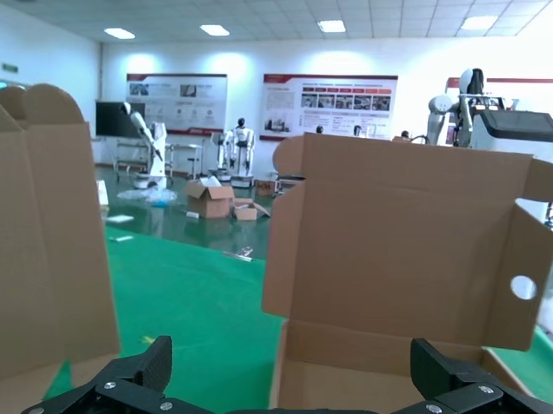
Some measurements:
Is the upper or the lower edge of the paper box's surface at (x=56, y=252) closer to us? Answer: Upper
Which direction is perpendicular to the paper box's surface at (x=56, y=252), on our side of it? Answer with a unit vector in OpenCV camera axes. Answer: (0.46, 0.12, -0.88)
